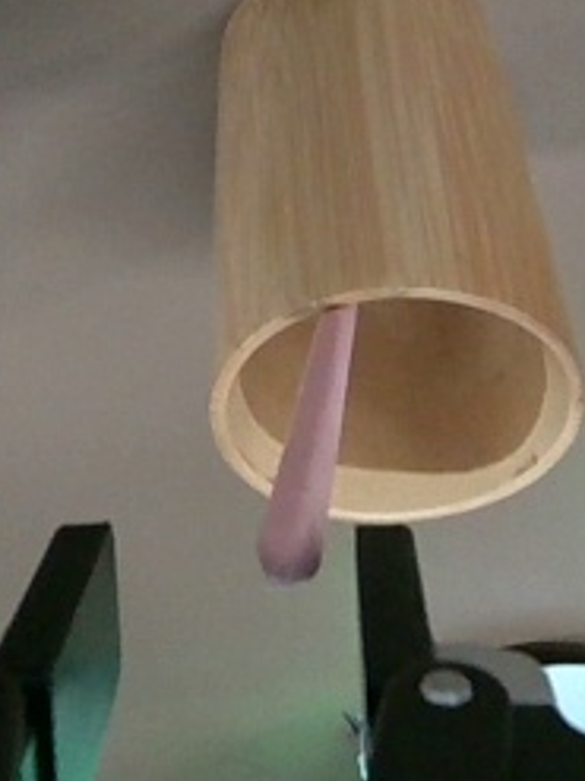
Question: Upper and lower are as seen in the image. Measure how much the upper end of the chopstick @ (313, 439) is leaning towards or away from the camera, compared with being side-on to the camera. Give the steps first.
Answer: Ends: upper (340, 301); lower (284, 584)
Axis, lower to upper (right, down, forward): [0.14, -0.57, 0.81]
Result: 53° away

